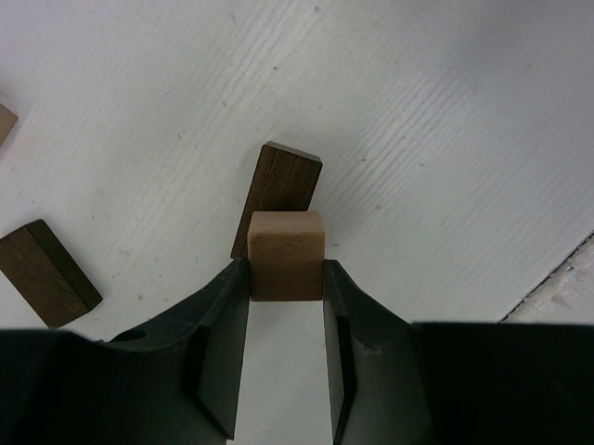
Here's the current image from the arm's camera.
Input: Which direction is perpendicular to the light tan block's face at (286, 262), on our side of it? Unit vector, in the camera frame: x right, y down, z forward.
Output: x=0.06, y=0.19, z=-0.98
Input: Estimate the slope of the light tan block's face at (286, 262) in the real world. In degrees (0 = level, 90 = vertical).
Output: 6°.
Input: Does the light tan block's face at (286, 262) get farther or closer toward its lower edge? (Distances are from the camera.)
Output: Farther.
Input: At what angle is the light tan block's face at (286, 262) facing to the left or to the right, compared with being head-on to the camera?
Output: To the right by 2°.
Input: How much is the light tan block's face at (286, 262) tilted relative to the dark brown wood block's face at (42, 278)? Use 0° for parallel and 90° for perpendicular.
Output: 5°.
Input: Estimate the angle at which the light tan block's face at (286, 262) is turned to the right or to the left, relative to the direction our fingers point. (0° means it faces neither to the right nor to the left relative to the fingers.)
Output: To the right by 4°.
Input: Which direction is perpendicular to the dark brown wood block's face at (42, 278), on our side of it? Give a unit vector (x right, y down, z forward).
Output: x=0.00, y=0.26, z=-0.97
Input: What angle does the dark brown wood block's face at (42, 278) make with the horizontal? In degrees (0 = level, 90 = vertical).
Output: 1°.
